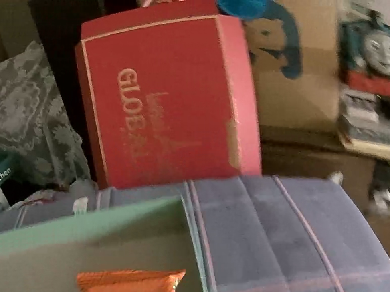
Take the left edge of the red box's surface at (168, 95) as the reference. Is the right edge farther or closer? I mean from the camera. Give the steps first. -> Normal (right, down, forward): (-0.09, 0.11, -0.99)
Result: Closer.
